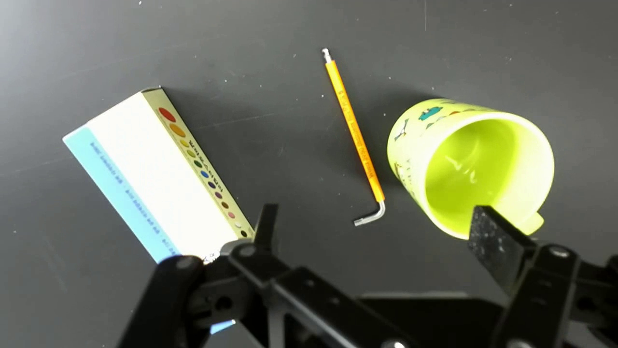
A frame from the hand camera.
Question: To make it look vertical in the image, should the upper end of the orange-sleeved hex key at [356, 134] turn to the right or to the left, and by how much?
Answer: turn it 20° right

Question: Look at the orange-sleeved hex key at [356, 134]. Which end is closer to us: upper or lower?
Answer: upper

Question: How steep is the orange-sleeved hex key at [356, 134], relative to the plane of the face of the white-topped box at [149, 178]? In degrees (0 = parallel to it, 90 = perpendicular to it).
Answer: 3°

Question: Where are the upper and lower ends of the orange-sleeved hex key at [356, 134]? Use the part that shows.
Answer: [324, 48] and [386, 217]

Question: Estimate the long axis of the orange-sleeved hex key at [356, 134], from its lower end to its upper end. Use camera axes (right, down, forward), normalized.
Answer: x=-0.38, y=-0.88, z=-0.29

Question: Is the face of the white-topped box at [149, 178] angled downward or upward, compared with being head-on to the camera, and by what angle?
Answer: 24° down

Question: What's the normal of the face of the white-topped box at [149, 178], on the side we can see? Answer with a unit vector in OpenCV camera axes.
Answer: x=0.03, y=0.36, z=-0.93

